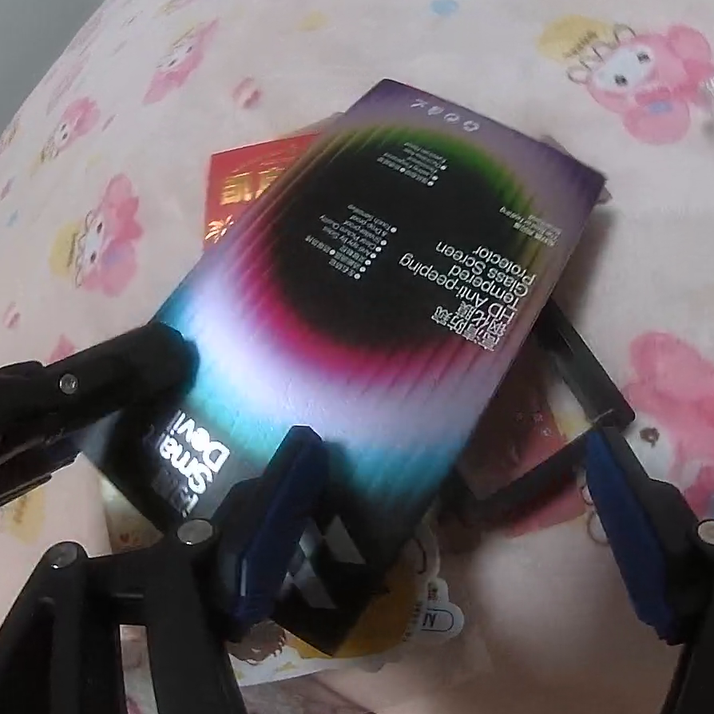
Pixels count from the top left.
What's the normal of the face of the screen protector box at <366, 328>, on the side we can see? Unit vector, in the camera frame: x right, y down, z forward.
(-0.12, -0.32, -0.94)
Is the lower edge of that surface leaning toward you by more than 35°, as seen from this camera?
No
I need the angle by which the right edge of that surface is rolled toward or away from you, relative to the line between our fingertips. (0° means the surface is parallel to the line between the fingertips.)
3° away from me
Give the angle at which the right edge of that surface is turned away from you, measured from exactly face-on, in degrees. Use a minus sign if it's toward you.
-6
